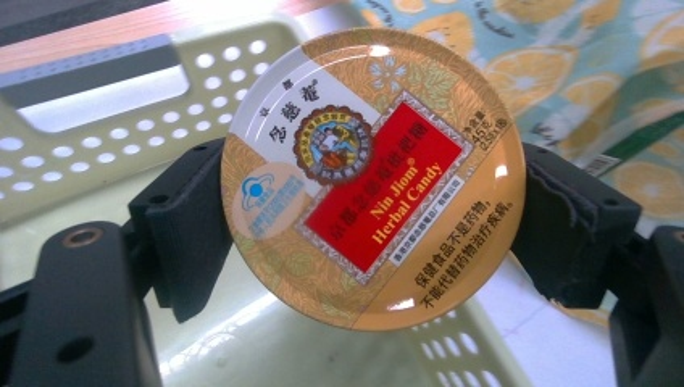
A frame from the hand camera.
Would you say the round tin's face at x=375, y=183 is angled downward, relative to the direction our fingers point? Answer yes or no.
No.
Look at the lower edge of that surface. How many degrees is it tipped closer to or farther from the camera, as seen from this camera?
3° closer.
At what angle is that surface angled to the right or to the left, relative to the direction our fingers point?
1° right.
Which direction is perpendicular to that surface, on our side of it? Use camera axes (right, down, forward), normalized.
[0.01, -0.02, -1.00]
